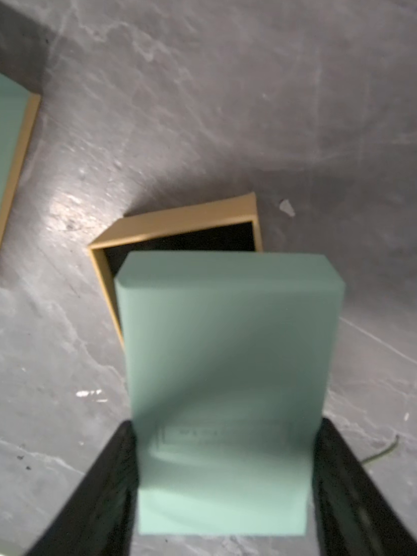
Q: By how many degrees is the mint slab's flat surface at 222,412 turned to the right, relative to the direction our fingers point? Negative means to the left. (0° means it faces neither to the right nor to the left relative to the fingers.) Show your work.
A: Normal (right, down, forward): (-0.01, 0.41, -0.91)
Fingers: (0.02, -0.52, 0.85)
Result: 1
